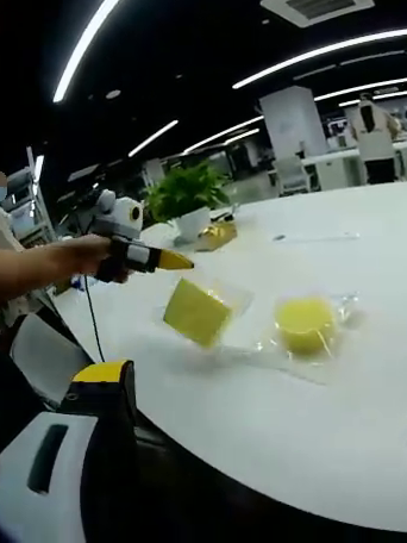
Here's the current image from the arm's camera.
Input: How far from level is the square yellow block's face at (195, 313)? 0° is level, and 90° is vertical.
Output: 66°.
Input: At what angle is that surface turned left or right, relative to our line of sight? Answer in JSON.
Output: {"direction": "left", "degrees": 22}
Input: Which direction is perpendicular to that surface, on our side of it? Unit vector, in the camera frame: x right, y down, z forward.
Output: [-0.34, 0.06, -0.94]
